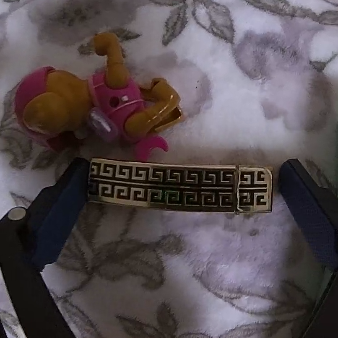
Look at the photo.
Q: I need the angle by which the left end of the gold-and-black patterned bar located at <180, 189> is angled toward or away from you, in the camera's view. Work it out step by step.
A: Ends: left <87, 178>; right <273, 191>
Axis, right to left (right, down, forward): [-0.99, -0.07, 0.12]
Result: 5° away
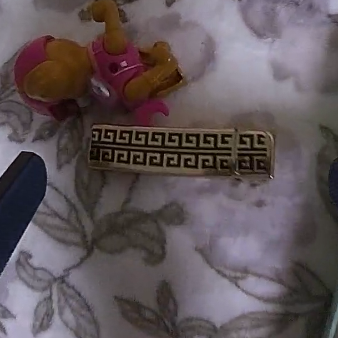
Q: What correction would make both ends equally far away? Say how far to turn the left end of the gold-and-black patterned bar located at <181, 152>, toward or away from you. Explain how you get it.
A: Ends: left <88, 145>; right <274, 155>
Axis, right to left (right, down, forward): [-0.97, -0.07, 0.24]
Result: turn it 13° toward me
